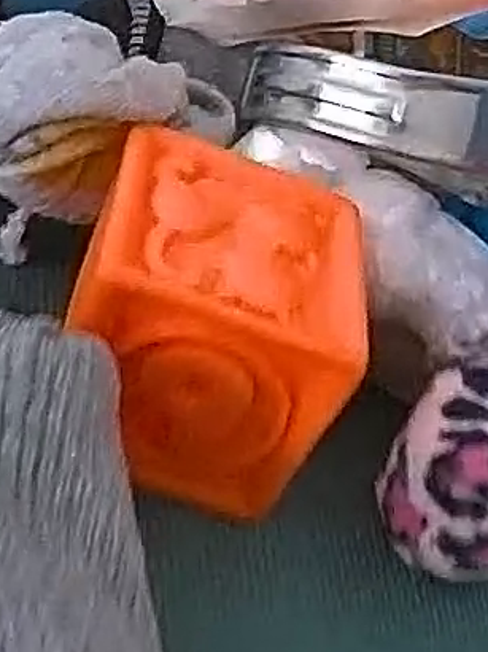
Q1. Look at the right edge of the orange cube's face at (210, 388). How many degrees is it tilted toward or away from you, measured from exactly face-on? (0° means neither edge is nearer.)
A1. Toward by 7°.

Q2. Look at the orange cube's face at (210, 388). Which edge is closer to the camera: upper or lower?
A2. Upper.

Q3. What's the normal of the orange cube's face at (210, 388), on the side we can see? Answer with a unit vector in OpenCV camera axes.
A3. [-0.05, 0.66, -0.75]

